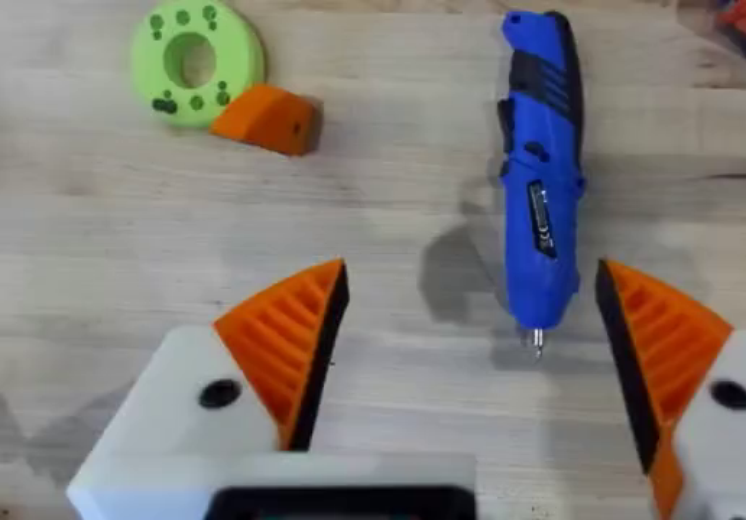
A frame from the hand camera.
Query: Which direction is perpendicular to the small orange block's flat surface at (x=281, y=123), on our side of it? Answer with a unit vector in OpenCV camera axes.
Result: x=0.93, y=0.24, z=-0.26
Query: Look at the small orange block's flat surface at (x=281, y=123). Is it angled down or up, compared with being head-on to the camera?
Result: Down.
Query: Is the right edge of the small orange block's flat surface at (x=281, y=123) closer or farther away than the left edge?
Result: Farther away.
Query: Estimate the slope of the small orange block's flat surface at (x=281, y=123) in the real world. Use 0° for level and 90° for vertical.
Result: 87°.
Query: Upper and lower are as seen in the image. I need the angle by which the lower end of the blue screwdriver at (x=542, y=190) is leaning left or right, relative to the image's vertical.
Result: Left by 1°.
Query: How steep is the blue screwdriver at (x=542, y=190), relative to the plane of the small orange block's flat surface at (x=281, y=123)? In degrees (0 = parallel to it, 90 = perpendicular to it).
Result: 13°.
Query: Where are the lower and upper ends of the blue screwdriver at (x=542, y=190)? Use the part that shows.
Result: (x=539, y=357) and (x=544, y=10)
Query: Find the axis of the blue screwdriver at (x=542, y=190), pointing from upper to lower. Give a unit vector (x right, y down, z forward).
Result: x=0.00, y=1.00, z=0.06
